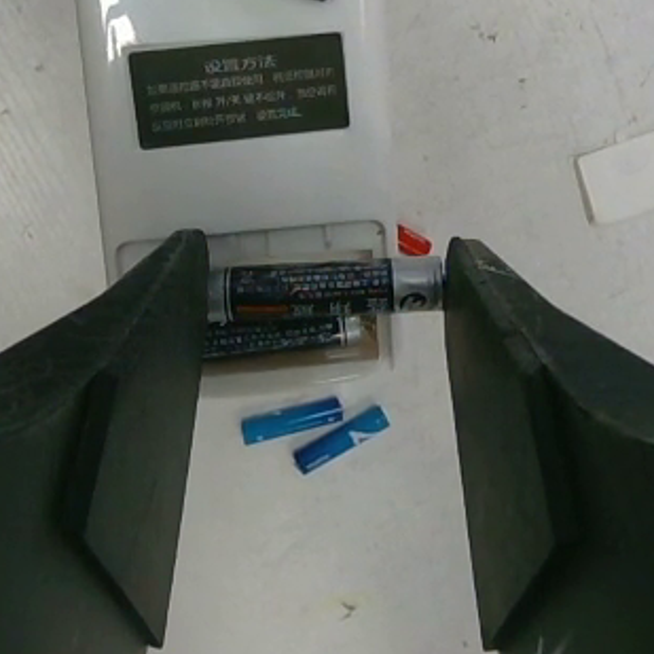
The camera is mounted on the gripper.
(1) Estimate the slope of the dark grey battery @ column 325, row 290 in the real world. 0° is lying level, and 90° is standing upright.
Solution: 9°
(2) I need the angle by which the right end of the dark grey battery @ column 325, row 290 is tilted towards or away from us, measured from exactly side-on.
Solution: 0°
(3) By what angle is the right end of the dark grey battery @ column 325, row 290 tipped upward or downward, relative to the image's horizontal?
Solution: 4° up
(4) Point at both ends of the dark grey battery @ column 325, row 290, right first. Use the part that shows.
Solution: column 443, row 282 and column 207, row 297
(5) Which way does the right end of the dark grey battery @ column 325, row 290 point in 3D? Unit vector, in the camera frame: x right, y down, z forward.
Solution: x=1.00, y=-0.06, z=0.00
